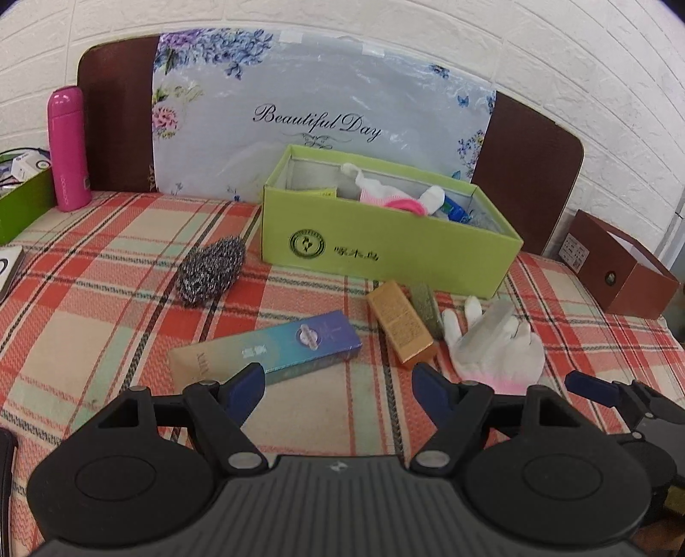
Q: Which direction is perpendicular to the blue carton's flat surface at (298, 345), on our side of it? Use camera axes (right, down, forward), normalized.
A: (0.24, -0.71, -0.66)
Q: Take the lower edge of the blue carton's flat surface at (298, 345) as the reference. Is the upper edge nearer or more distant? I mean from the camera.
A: More distant.
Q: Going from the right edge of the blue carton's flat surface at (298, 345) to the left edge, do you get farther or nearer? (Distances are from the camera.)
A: Nearer.
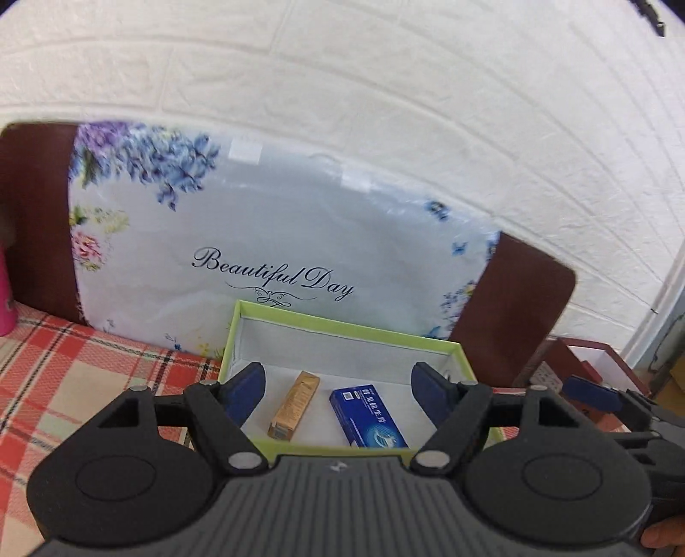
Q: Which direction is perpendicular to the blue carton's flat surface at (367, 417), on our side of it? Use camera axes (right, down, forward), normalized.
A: (0.27, -0.83, -0.49)
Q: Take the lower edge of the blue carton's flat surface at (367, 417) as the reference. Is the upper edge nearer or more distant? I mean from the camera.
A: More distant.
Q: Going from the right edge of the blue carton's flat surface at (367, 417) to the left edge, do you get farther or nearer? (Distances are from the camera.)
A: Nearer.
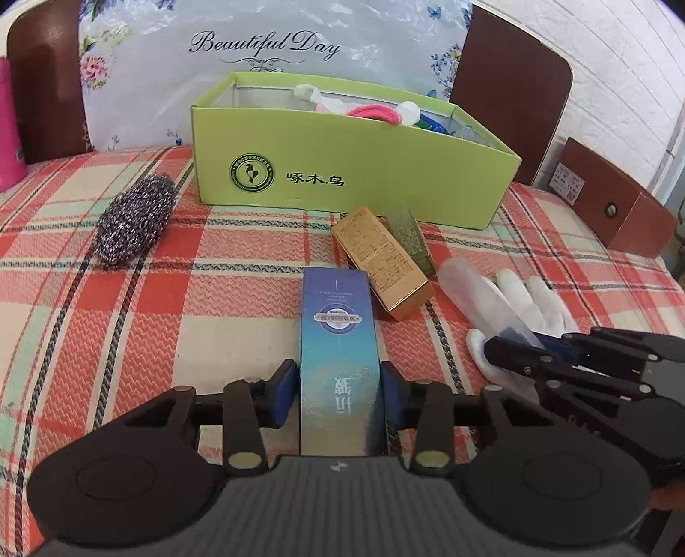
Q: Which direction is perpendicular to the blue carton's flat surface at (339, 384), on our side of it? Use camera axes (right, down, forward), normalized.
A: (0.08, -0.68, -0.73)
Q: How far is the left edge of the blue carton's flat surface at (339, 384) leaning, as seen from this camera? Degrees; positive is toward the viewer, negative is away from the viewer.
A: 5
